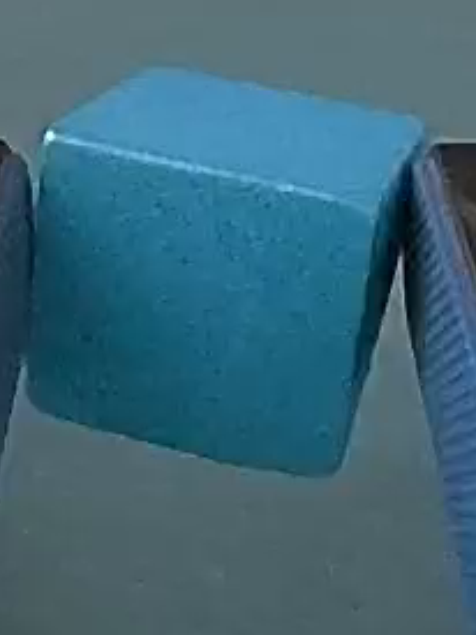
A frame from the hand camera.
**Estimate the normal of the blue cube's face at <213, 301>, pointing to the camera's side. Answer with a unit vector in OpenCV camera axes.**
x=-0.25, y=0.47, z=-0.84

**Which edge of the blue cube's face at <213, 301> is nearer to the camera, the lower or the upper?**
Upper

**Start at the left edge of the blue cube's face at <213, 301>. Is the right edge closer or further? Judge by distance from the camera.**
Closer

